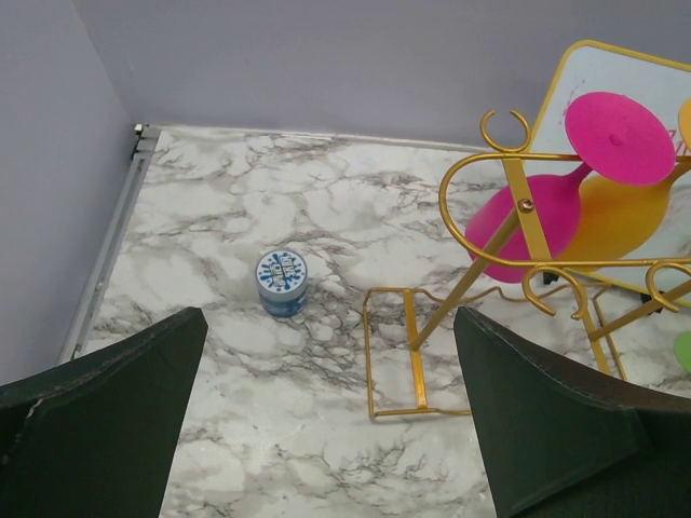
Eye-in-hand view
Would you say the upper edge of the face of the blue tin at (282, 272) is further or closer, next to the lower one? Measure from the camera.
Further
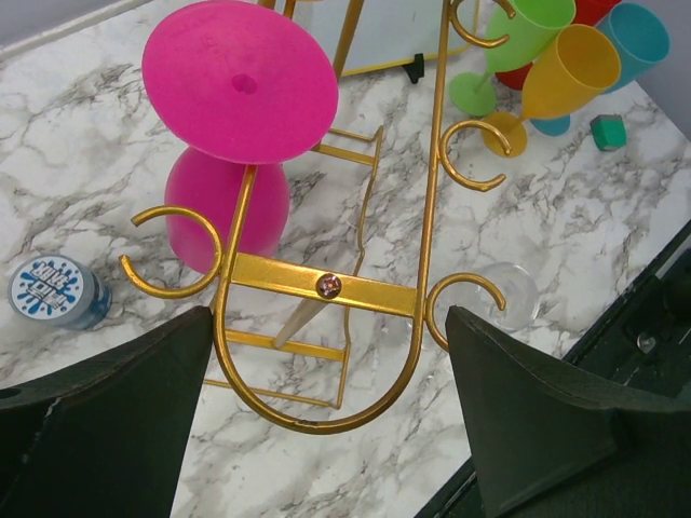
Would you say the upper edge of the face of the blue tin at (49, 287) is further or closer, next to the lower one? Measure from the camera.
Further
